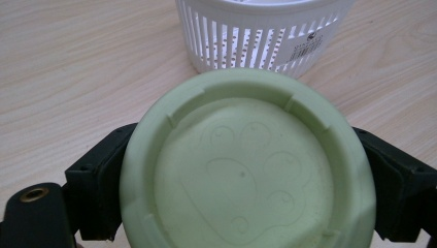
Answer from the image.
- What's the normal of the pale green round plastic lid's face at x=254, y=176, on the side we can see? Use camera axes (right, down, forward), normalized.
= [-0.01, -0.31, -0.95]
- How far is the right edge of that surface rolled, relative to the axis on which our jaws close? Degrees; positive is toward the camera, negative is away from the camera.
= 0
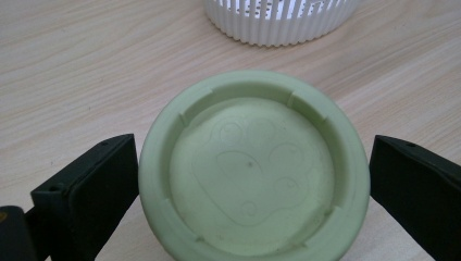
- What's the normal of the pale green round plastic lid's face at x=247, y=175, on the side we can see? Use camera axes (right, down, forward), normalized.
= [-0.04, -0.44, -0.90]
